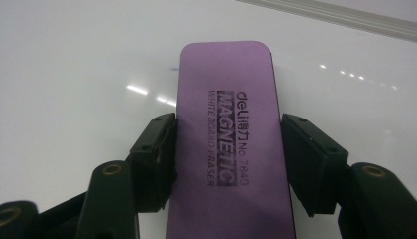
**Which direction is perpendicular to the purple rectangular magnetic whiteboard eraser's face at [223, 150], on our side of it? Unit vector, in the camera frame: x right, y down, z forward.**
(-0.07, -0.37, -0.93)

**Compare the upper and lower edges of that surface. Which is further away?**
upper

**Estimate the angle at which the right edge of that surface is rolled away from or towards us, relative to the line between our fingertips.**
5 degrees towards

